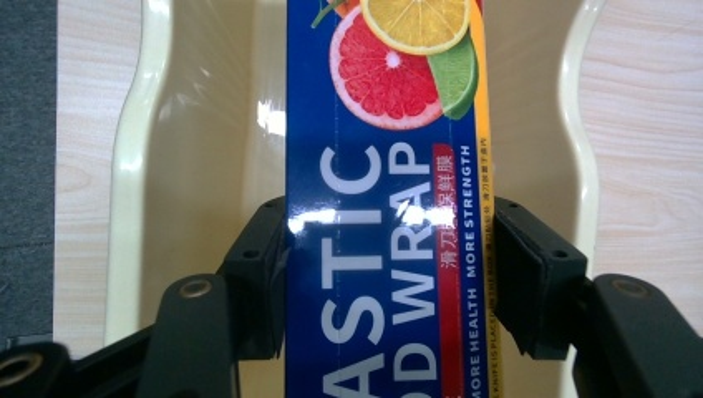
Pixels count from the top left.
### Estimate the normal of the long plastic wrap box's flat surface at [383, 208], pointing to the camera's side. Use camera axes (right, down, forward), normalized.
x=0.04, y=-0.13, z=-0.99

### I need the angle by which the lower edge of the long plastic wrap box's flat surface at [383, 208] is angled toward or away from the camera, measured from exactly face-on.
Toward by 6 degrees

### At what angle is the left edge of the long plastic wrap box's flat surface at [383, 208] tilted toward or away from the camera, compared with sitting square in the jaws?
Toward by 2 degrees

